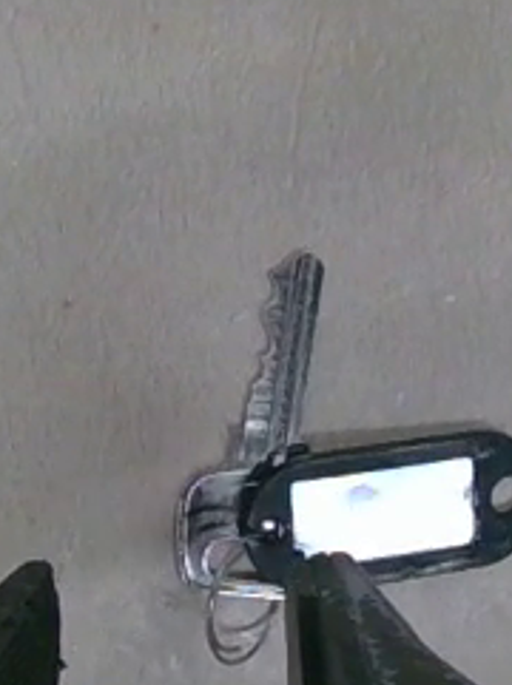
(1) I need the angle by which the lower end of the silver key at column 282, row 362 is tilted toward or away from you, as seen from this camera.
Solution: away from me by 7 degrees
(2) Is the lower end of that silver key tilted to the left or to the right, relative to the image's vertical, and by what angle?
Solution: to the left by 12 degrees
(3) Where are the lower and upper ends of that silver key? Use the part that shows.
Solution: column 259, row 470 and column 304, row 253
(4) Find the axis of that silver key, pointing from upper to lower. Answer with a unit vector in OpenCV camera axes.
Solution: (-0.20, 0.97, 0.12)
